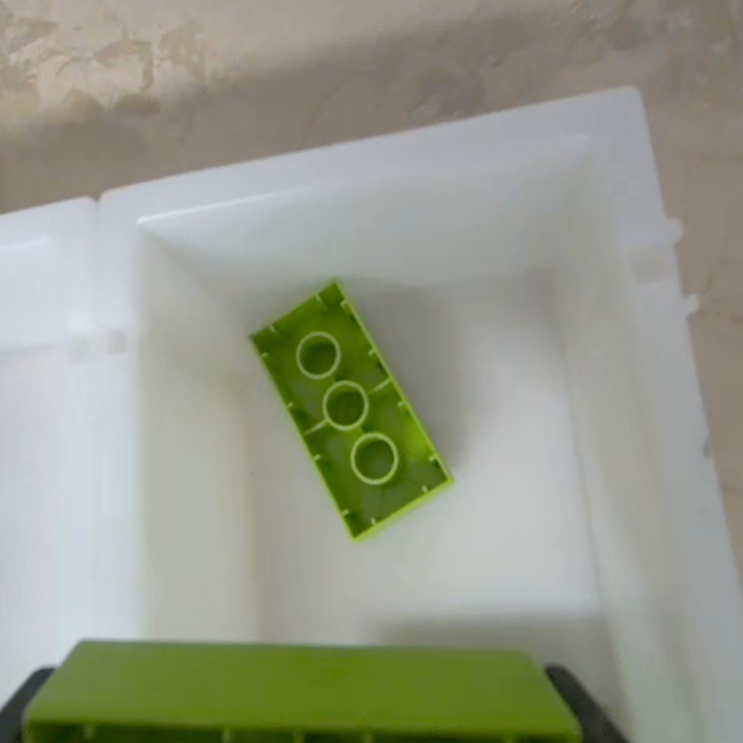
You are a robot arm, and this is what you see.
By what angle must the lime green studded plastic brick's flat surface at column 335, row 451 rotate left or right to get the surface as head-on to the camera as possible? Turn it 6° right.
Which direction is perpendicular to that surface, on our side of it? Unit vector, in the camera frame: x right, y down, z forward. x=-0.05, y=-0.18, z=-0.98
